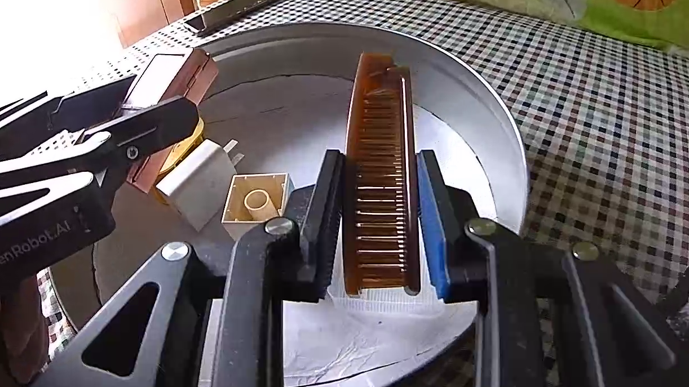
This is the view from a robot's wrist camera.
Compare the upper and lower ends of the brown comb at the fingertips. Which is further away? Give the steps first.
Ends: upper (380,53); lower (381,295)
Axis, lower to upper (right, down, forward): (0.05, -0.94, 0.33)
Result: upper
